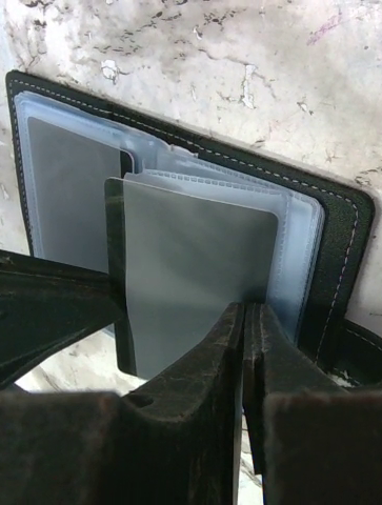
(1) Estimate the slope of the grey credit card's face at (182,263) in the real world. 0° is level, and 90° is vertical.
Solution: 21°
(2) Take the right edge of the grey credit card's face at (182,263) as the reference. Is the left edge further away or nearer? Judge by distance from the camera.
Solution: further away
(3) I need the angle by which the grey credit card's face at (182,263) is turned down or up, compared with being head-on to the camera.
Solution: 22° down
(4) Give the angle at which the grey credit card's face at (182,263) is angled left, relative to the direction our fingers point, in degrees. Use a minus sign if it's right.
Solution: 15
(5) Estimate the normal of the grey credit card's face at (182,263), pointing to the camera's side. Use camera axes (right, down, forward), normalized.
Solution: [-0.37, 0.33, -0.87]
